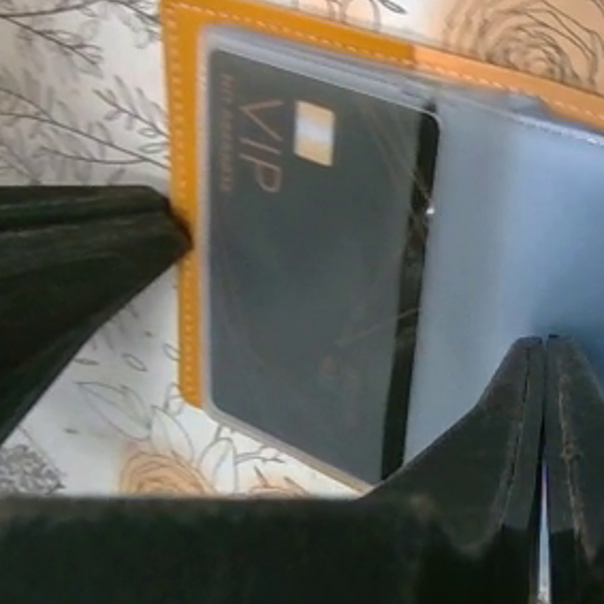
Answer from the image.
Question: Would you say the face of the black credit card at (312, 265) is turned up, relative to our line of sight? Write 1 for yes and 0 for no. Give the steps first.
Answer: Normal (right, down, forward): [-0.62, 0.36, -0.70]
Result: 0

